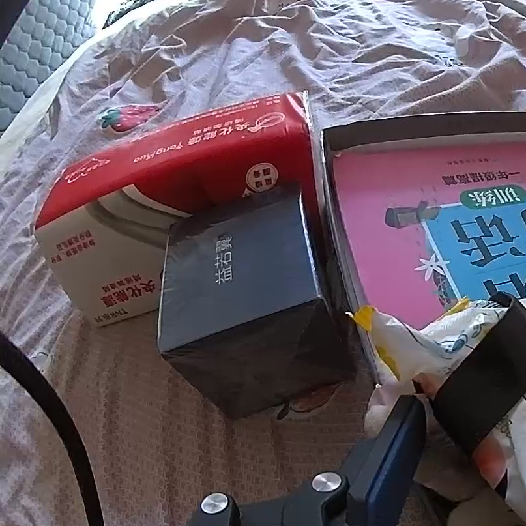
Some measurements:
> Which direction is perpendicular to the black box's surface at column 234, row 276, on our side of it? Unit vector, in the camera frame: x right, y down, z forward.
(-0.32, -0.65, -0.69)
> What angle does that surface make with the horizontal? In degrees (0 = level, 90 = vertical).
5°
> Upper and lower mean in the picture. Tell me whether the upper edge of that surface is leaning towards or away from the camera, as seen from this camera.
away
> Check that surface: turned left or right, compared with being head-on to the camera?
left
